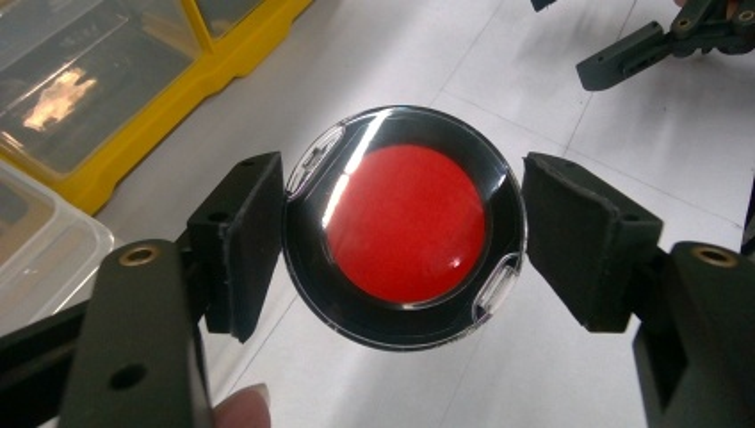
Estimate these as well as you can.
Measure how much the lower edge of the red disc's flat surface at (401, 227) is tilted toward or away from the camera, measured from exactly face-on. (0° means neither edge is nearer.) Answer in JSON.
{"direction": "toward", "degrees": 6}
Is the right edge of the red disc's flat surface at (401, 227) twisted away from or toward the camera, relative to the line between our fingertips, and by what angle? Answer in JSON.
{"direction": "away", "degrees": 1}
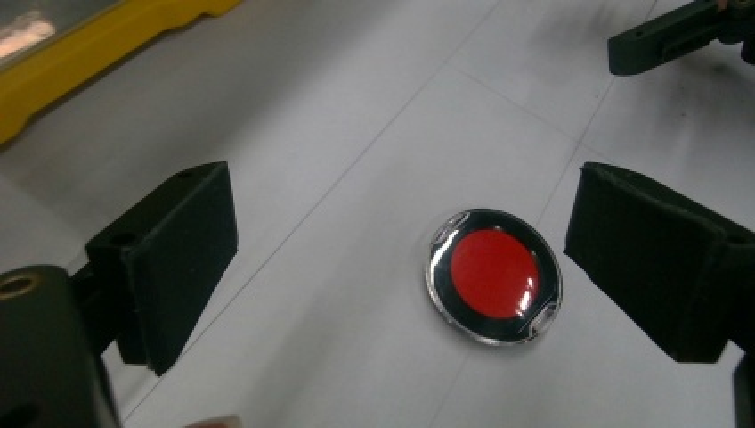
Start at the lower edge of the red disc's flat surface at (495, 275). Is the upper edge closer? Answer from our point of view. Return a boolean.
false
